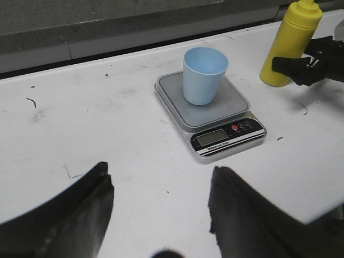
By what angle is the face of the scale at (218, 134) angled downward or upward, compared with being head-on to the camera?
35° up
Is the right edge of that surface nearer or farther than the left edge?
farther
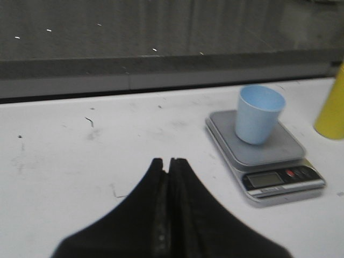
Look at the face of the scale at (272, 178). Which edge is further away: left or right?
right
